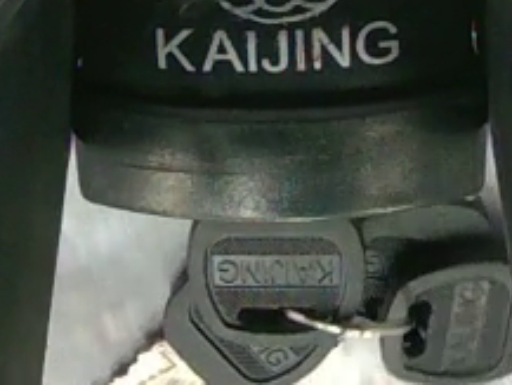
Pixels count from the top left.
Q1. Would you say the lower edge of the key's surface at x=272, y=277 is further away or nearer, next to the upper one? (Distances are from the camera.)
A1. further away

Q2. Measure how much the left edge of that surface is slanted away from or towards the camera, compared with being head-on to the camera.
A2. away by 3 degrees

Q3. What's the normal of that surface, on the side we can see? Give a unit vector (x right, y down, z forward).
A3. x=-0.05, y=0.63, z=-0.77

